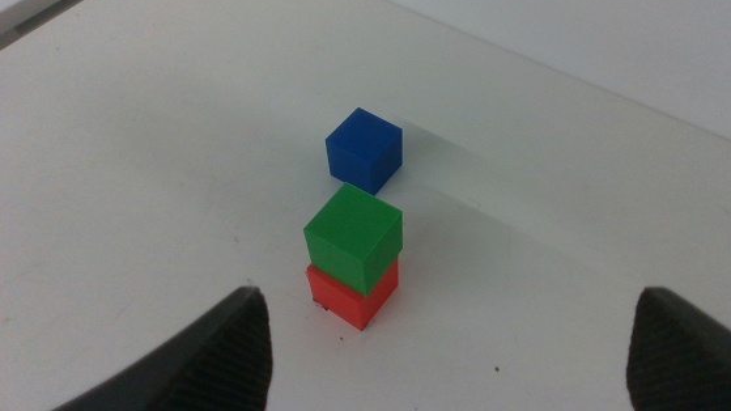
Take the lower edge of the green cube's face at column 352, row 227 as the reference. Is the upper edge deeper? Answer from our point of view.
yes
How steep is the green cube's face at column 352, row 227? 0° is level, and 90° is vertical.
3°
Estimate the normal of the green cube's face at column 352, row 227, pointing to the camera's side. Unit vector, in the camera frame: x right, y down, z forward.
[-0.02, -0.55, -0.83]
